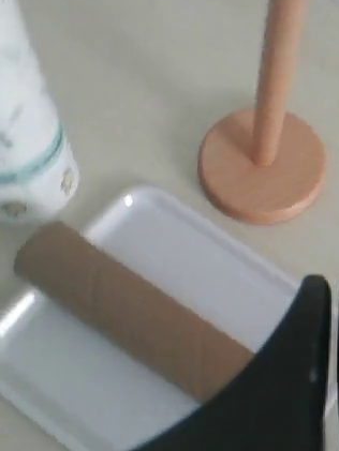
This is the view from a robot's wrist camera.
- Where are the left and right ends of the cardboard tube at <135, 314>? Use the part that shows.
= <30, 239> and <233, 384>
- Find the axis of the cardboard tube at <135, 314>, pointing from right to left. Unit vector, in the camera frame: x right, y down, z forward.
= x=-0.77, y=-0.56, z=0.31
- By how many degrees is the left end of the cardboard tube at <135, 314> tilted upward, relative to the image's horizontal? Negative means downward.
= 36
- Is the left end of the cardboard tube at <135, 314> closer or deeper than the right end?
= deeper
